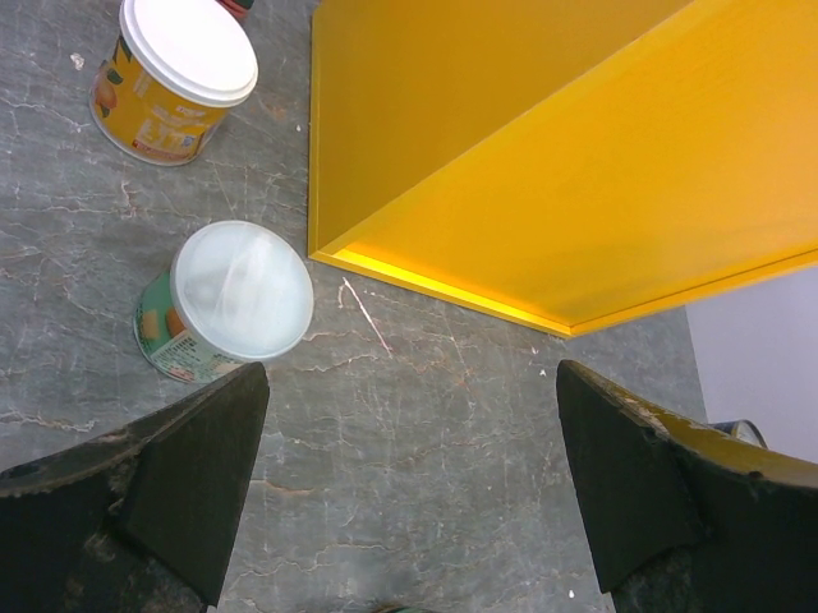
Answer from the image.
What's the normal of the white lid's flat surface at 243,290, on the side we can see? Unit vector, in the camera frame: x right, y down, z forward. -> x=0.64, y=-0.29, z=-0.71
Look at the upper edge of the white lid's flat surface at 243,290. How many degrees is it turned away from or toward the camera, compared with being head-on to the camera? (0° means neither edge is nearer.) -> away by 20°
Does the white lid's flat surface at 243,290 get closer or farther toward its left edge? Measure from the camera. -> closer
